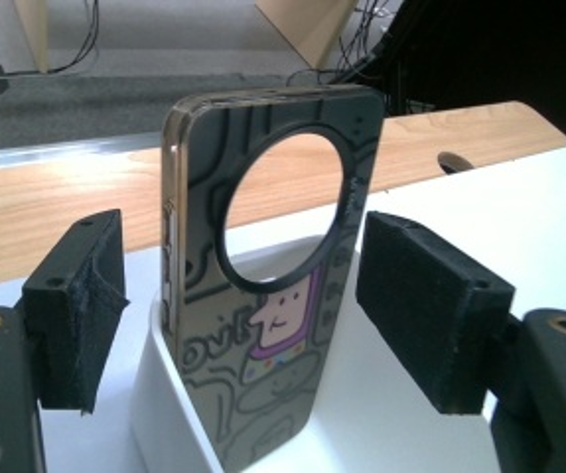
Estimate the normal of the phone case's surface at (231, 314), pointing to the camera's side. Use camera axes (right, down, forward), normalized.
(0.67, 0.42, -0.62)
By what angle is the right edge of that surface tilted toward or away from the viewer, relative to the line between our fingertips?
away from the viewer by 32 degrees
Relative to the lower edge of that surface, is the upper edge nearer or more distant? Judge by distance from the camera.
nearer
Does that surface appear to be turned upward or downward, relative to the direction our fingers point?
downward
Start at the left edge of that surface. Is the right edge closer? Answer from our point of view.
no
